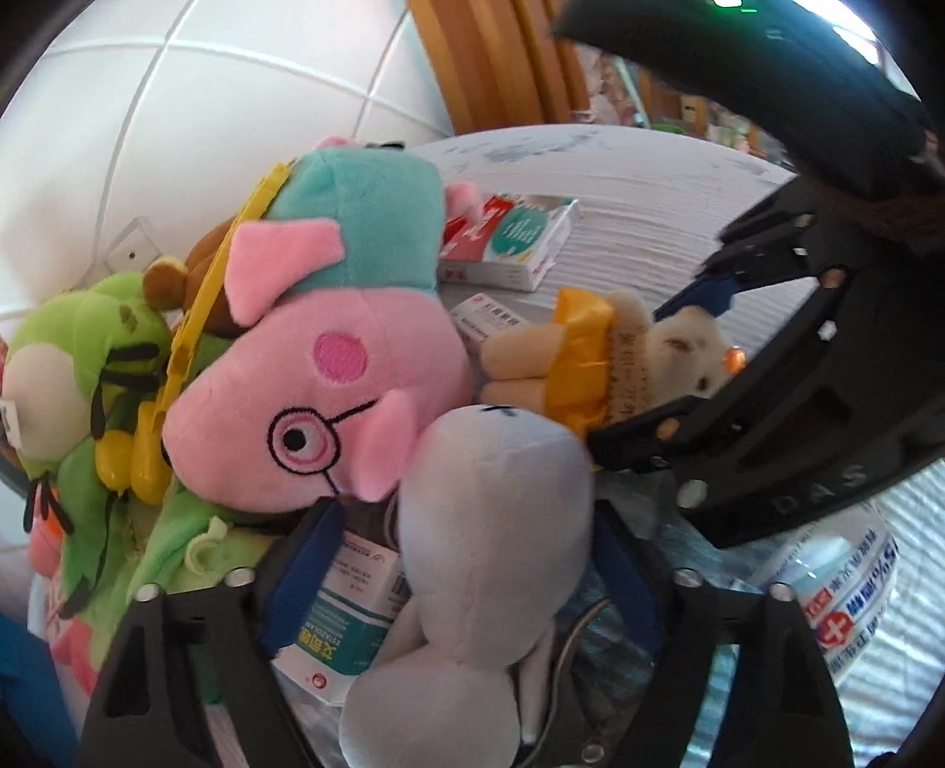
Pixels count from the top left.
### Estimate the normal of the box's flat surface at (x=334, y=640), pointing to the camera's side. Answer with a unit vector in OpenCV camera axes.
(-0.19, -0.57, -0.80)

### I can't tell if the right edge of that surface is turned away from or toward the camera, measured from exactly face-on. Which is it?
toward

